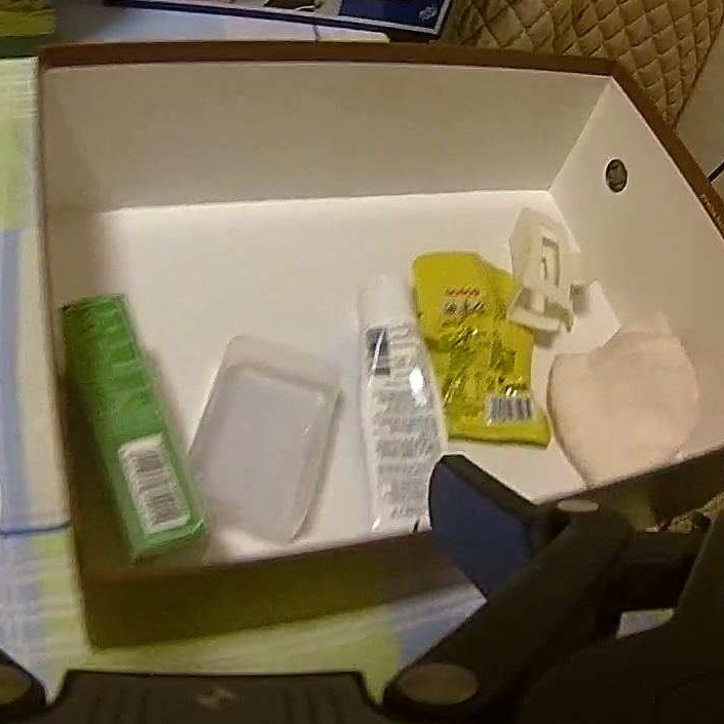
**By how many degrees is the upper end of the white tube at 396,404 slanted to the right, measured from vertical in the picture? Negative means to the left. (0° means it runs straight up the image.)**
-5

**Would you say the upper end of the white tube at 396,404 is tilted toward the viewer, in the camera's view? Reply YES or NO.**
NO

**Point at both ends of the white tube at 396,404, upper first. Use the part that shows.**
383,276 and 406,531

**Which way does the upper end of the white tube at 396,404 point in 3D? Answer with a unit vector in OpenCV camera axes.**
[-0.08, -0.93, 0.36]

